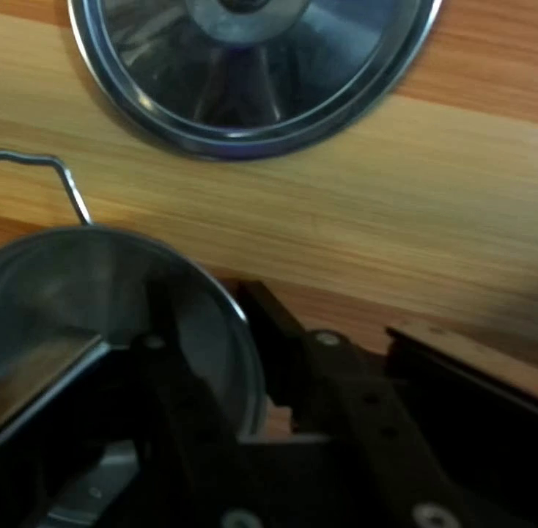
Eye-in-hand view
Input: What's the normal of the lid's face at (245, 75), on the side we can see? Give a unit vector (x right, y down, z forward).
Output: x=0.12, y=0.22, z=-0.97
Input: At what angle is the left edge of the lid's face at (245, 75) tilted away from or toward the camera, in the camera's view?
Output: Toward the camera by 4°
